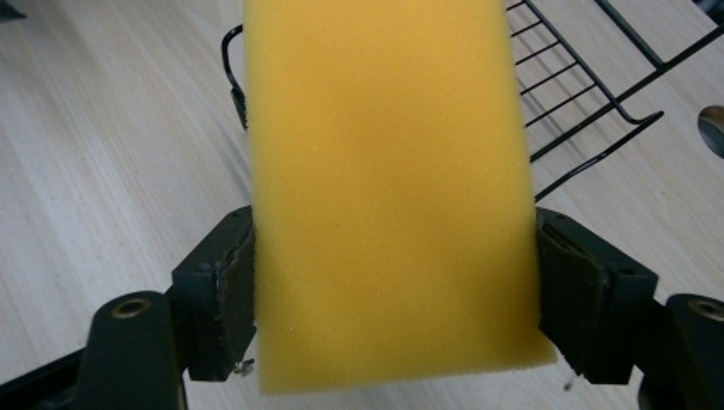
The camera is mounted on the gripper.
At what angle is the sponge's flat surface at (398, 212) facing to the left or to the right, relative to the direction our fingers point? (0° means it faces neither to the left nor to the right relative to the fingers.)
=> right by 1 deg
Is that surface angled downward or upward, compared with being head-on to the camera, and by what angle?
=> up by 4 deg
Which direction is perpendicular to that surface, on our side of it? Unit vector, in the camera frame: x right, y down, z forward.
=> [0.02, -0.09, -1.00]
